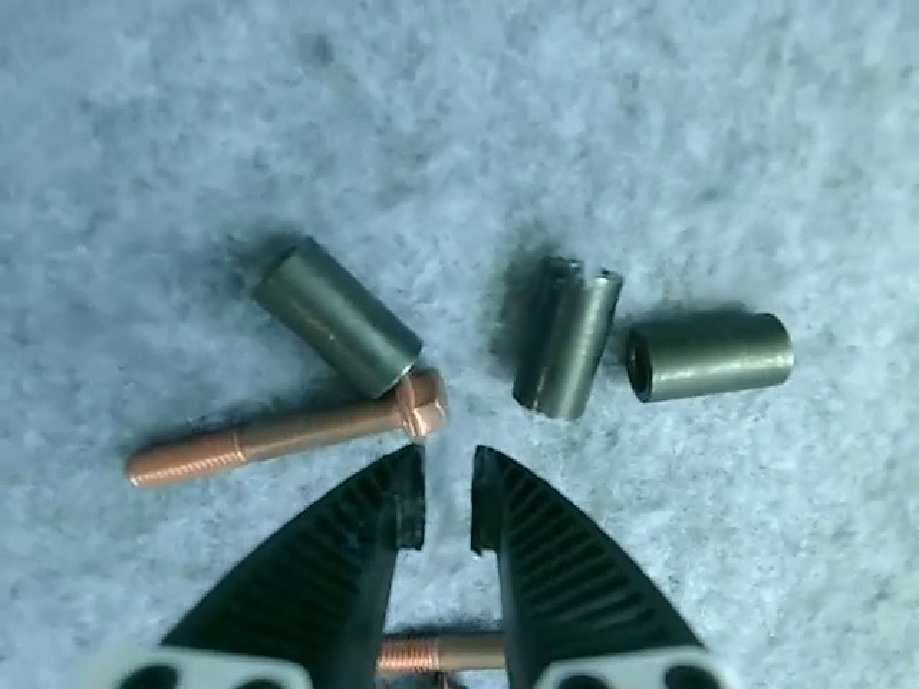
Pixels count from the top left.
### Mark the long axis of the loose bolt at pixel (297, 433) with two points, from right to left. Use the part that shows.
(446, 399) and (125, 472)

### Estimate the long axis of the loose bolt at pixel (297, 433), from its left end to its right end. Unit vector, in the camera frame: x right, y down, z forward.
[0.97, -0.22, -0.12]

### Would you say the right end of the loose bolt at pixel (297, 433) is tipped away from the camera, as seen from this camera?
No

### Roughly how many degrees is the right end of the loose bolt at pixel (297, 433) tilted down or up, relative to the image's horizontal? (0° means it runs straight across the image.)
Up by 13°

